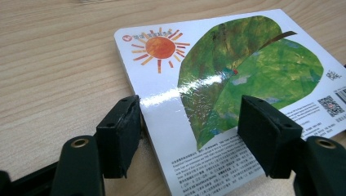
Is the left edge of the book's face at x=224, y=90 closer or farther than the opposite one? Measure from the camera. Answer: closer
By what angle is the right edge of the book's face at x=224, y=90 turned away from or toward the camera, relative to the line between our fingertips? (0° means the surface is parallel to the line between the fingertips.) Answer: away by 8 deg
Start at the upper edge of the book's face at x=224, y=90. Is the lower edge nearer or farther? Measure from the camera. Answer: nearer
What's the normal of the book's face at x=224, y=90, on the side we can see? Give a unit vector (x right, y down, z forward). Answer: [0.15, -0.48, -0.86]
